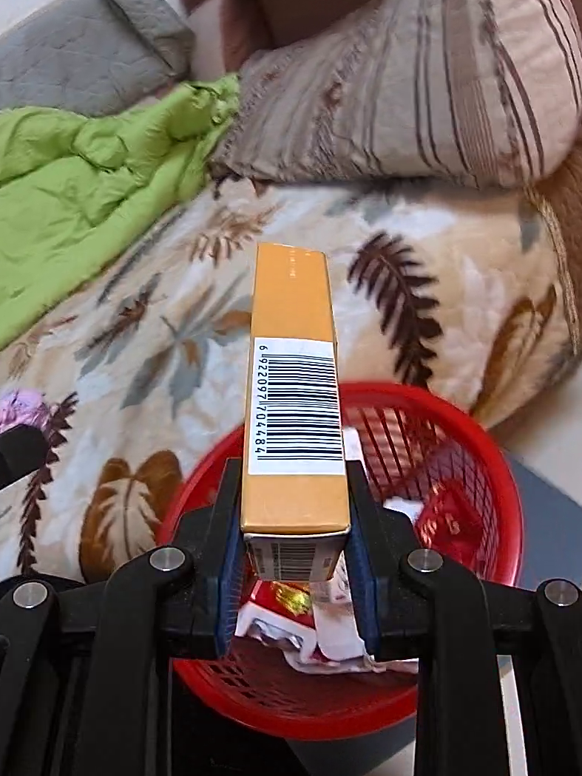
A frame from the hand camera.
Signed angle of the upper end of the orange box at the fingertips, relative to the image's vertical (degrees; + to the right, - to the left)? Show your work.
Ends: upper (289, 242); lower (298, 581)
Result: -2
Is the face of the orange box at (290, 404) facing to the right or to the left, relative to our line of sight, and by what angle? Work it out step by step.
Normal (right, down, forward): [0.08, -0.58, -0.81]
Result: 6 deg to the right
